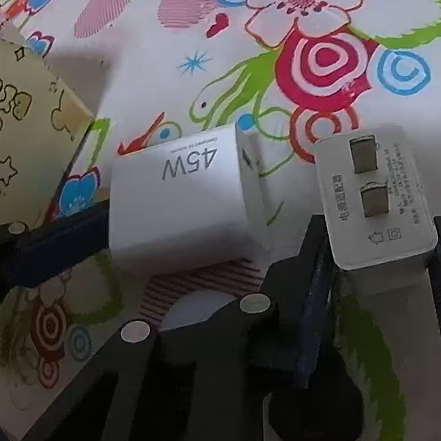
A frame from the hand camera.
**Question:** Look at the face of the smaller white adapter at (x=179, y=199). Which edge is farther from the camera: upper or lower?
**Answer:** upper

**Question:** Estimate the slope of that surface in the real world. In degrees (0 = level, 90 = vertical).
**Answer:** 2°

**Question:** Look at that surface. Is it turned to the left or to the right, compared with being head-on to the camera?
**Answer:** left

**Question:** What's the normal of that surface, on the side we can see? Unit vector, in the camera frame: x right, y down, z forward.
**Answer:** [-0.38, -0.31, -0.87]

